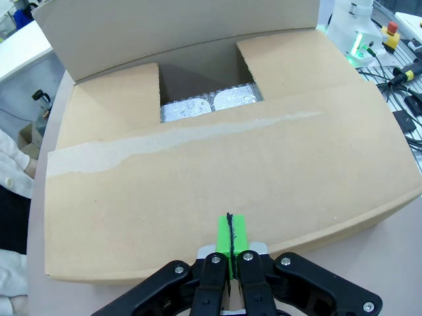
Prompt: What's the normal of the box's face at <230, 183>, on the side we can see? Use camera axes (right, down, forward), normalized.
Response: [-0.10, -0.43, -0.90]

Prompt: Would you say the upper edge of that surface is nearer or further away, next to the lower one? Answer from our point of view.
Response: Further away

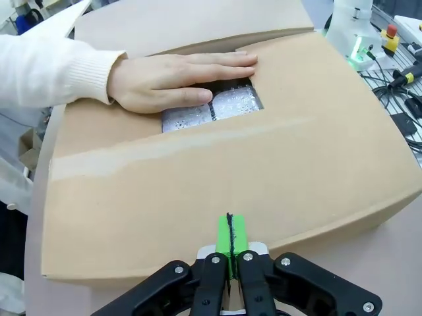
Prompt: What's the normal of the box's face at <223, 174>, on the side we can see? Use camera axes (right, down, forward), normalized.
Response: [-0.11, -0.54, -0.83]

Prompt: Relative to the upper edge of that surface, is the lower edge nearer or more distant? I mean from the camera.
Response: Nearer

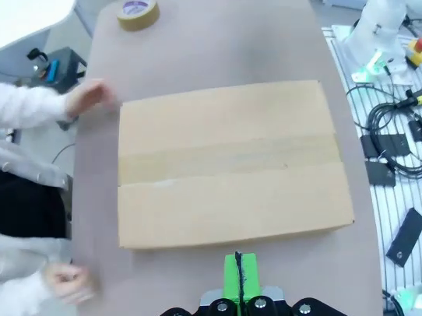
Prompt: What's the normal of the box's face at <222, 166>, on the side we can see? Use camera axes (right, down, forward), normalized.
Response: [-0.07, -0.34, -0.94]

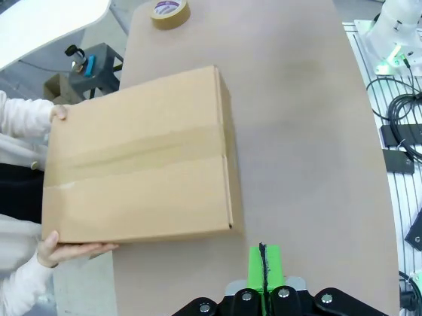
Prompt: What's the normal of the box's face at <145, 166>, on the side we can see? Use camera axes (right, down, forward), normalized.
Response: [-0.26, -0.29, -0.92]

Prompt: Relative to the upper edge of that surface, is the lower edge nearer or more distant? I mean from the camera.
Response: Nearer

